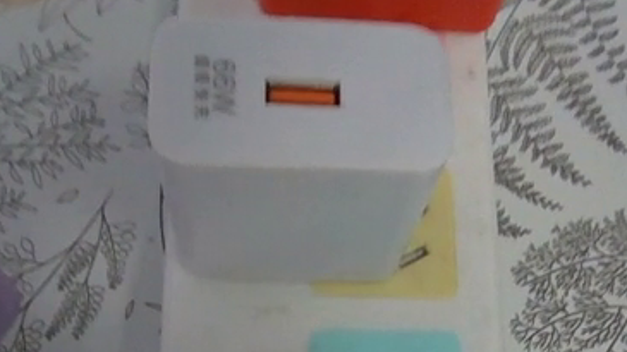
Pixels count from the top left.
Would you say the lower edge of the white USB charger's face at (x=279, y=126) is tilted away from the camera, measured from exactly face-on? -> no
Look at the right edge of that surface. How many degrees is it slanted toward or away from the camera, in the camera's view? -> 3° away
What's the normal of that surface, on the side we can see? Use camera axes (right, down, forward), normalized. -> [0.08, -0.47, -0.88]
